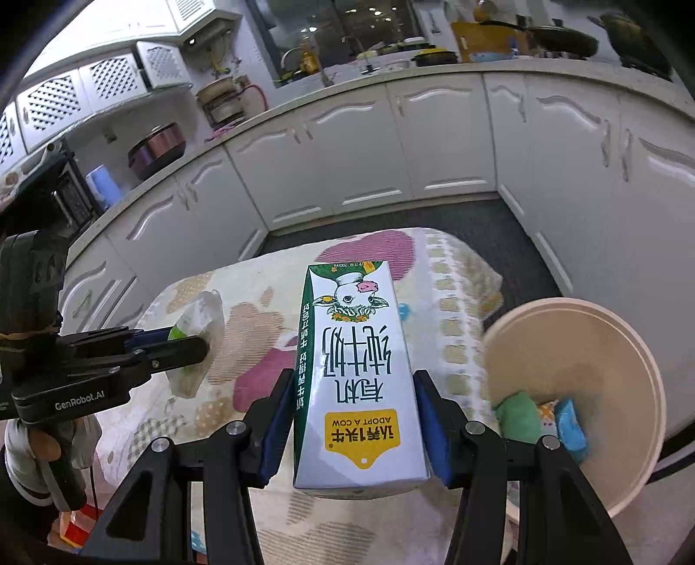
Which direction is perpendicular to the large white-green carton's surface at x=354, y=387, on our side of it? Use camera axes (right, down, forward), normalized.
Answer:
(-0.08, -0.72, -0.69)
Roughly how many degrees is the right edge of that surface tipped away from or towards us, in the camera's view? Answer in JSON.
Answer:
{"direction": "towards", "degrees": 4}
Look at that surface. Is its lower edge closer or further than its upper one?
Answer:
closer
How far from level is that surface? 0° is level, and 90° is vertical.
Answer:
14 degrees
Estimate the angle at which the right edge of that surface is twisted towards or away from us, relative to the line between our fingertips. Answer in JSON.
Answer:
{"direction": "towards", "degrees": 4}
